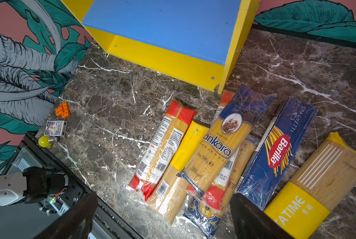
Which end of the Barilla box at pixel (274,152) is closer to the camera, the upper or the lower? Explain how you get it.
Ends: upper (304,99); lower (248,199)
Axis, lower to upper (right, down, forward): [0.55, -0.82, 0.15]
Result: the lower end
